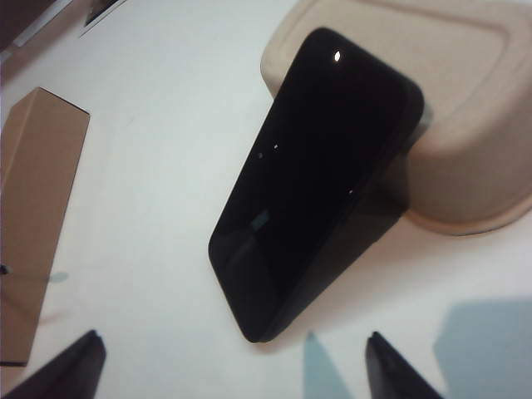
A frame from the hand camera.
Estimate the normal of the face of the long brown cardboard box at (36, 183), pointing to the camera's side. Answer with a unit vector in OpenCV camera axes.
(0.81, -0.22, -0.54)
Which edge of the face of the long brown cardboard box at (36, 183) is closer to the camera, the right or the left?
The left edge
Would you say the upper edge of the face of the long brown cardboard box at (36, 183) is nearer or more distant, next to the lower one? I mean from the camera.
More distant
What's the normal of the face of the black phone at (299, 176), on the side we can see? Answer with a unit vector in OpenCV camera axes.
(-0.75, -0.02, -0.66)
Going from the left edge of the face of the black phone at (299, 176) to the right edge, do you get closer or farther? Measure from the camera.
Closer
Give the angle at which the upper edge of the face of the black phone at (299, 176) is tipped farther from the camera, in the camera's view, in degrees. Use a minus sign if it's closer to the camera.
5
